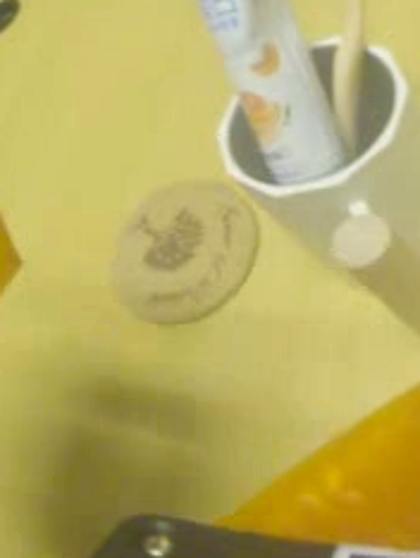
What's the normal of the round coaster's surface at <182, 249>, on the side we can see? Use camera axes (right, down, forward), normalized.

(-0.54, -0.38, -0.75)

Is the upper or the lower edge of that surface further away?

the upper edge

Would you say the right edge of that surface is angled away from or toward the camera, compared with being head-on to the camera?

toward the camera

